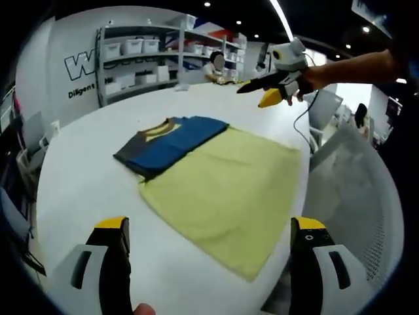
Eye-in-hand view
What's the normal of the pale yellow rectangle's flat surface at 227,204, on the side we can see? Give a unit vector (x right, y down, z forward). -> [0.06, -0.80, -0.60]
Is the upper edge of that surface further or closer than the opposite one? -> Further.
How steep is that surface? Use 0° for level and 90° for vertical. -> 0°.
